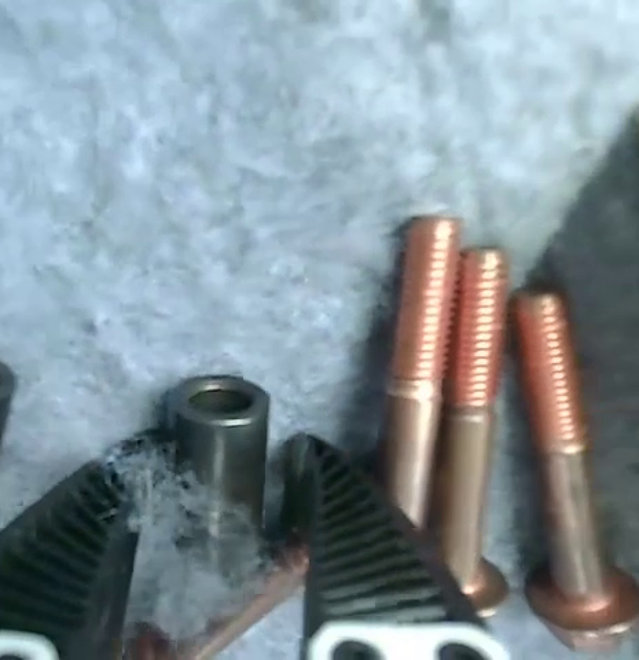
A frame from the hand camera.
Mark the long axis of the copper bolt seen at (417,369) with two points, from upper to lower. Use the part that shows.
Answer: (434,216) and (400,523)
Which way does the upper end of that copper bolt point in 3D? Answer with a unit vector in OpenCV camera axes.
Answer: (0.08, -0.98, -0.18)
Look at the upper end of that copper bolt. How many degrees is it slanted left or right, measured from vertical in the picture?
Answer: right by 6 degrees
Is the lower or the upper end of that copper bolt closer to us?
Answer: upper
